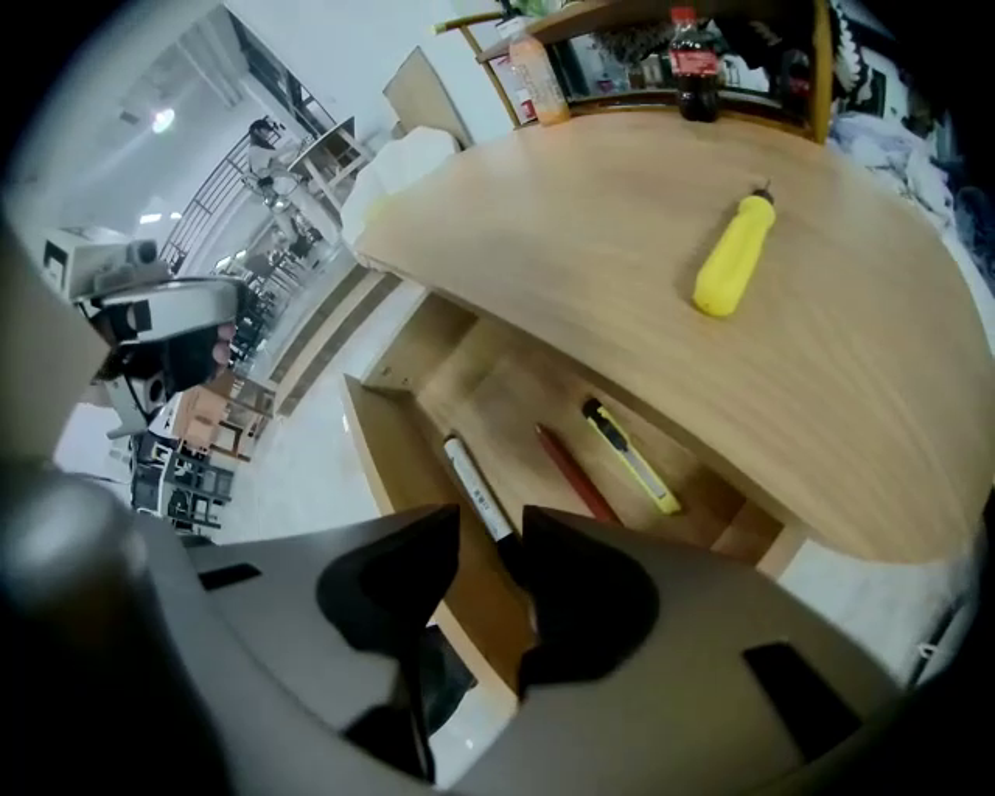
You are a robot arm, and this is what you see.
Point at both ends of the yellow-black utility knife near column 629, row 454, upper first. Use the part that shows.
column 585, row 401 and column 675, row 513
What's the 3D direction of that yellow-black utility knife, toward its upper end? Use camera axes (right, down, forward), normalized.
x=-0.51, y=-0.73, z=0.45
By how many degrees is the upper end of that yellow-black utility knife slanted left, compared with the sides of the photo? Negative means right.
39
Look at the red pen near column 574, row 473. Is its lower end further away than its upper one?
no
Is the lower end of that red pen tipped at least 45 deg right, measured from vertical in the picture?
no
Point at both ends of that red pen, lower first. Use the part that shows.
column 614, row 527 and column 536, row 423
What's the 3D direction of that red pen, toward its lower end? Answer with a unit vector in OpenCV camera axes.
x=0.48, y=0.67, z=-0.57
